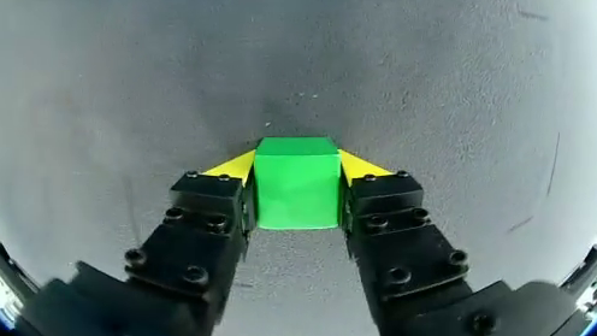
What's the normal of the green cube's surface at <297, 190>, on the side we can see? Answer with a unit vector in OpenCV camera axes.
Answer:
x=0.01, y=0.36, z=-0.93
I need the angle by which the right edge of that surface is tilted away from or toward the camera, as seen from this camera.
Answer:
Away by 1°
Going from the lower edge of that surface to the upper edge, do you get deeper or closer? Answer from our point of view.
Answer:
Closer
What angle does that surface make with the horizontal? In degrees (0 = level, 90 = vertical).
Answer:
2°
